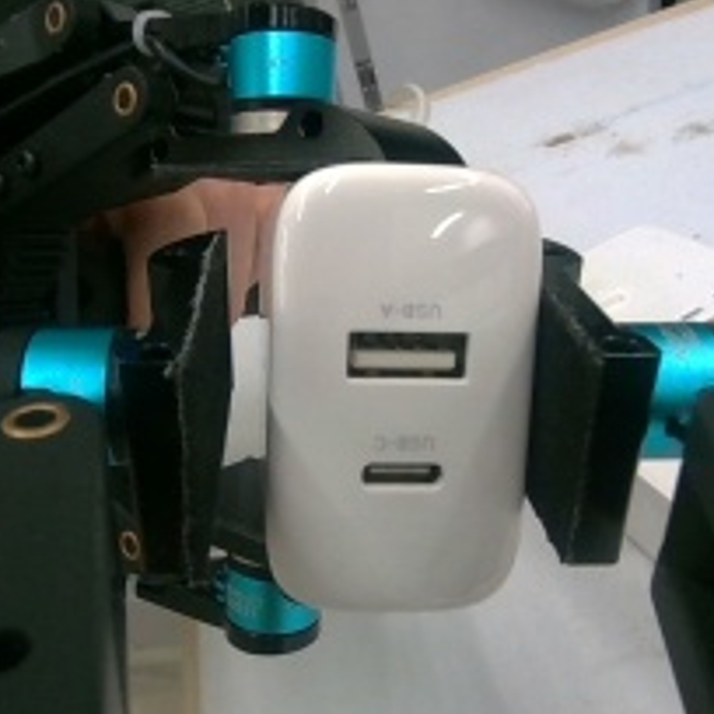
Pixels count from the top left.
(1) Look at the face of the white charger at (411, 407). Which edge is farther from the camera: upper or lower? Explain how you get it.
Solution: Normal (right, down, forward): x=0.15, y=0.16, z=-0.98
Result: The lower edge.
